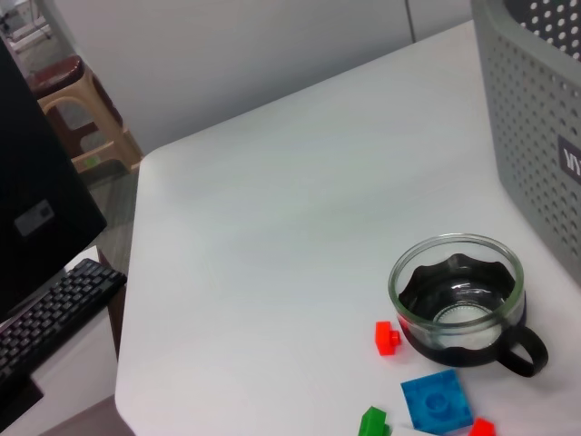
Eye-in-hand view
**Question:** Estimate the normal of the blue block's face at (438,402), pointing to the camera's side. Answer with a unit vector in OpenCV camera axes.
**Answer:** [-0.34, -0.74, -0.58]

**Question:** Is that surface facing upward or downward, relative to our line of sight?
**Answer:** up

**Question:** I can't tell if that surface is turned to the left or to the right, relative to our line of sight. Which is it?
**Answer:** left

